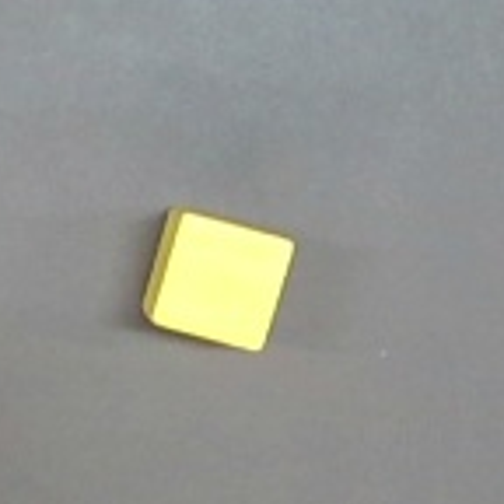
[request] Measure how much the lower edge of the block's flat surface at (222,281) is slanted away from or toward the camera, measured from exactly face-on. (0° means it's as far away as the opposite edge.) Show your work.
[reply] Normal (right, down, forward): x=0.13, y=0.06, z=-0.99
Result: away by 5°
